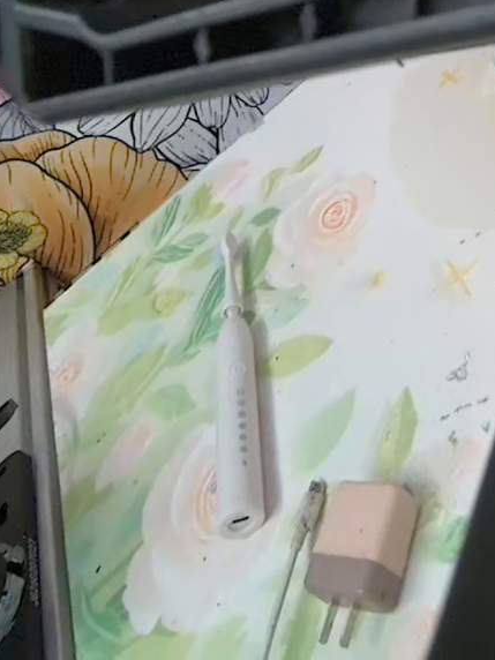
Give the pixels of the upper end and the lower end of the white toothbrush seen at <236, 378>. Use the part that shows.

<232, 236> and <241, 537>

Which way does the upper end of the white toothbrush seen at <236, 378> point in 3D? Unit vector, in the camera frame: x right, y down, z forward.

(-0.08, -0.69, 0.72)

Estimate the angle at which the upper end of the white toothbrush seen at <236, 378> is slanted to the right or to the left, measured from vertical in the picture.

left by 2 degrees

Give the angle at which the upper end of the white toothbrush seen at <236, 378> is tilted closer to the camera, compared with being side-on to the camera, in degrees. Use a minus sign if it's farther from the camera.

-45

